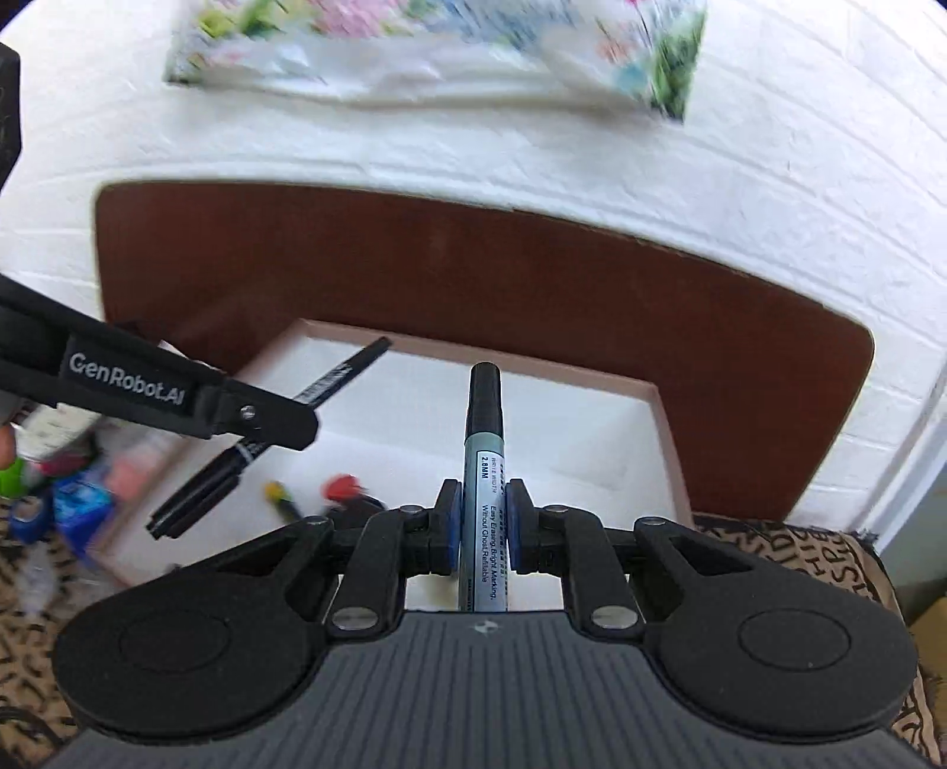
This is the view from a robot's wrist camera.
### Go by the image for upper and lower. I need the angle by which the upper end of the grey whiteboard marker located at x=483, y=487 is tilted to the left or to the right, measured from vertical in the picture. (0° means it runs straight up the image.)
1 deg right

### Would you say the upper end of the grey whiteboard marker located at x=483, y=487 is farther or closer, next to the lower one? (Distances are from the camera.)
farther

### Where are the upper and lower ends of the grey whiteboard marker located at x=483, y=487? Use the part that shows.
x=486, y=362 and x=481, y=611

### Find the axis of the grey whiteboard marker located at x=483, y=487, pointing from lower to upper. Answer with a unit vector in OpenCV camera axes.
x=0.04, y=-0.56, z=0.83

